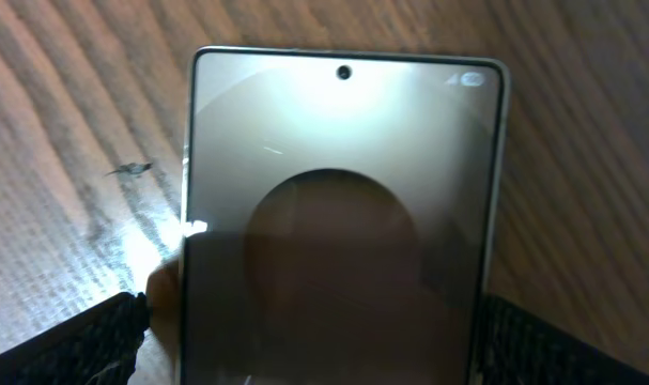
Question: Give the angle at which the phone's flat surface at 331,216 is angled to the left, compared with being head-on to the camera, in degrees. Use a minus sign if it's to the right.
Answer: -1

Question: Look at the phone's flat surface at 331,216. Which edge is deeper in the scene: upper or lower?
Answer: Lower

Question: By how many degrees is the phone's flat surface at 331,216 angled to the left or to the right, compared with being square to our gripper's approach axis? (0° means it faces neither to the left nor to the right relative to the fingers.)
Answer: Left by 2°

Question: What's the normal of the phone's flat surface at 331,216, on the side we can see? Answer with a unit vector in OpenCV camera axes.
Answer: (0.00, 0.11, -0.99)

